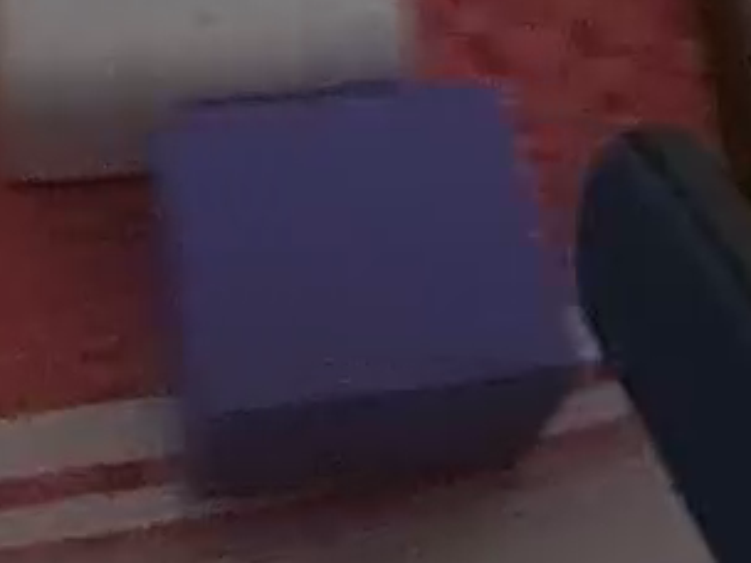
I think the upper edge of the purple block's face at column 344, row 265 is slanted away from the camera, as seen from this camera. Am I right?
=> Yep
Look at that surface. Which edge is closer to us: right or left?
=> Left
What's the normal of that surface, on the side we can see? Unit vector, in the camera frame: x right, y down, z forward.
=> [0.16, -0.49, -0.86]
